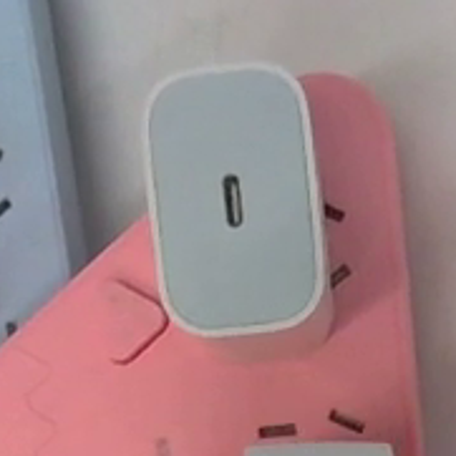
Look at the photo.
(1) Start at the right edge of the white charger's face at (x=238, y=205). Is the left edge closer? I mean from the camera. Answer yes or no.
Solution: no
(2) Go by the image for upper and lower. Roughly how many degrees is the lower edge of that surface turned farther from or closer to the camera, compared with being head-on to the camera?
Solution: 12° closer
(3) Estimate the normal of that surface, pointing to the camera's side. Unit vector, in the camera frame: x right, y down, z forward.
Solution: [-0.16, -0.18, -0.97]
